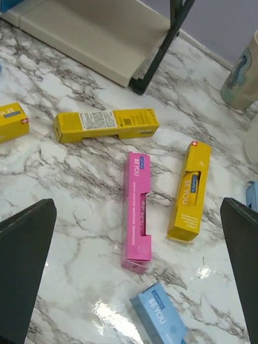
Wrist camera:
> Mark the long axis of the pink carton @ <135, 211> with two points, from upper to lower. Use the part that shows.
<136, 152> and <135, 273>
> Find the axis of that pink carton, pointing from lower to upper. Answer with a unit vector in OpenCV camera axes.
x=0.02, y=-0.86, z=0.51
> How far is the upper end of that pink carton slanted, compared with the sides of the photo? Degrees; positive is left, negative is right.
0
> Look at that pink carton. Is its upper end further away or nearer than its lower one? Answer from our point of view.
further away
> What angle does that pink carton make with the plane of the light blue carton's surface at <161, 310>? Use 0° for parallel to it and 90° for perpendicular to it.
1°
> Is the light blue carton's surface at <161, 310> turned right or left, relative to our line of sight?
right
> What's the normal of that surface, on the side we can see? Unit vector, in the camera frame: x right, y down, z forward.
x=0.23, y=-0.48, z=-0.84
